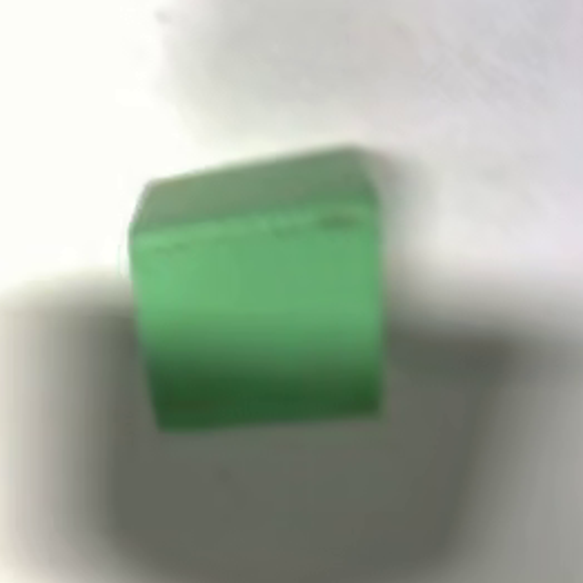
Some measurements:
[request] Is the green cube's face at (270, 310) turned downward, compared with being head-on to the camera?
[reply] yes
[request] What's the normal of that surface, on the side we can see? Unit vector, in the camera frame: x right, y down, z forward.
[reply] [0.06, 0.33, -0.94]
